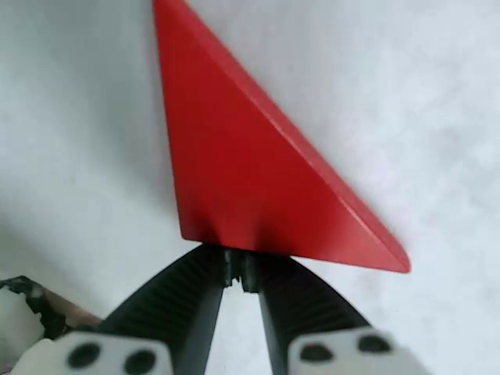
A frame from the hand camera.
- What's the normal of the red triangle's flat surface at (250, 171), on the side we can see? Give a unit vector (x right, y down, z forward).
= [-0.26, 0.57, -0.78]
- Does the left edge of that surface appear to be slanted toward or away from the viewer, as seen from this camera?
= Away
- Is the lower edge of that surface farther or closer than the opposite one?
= Farther
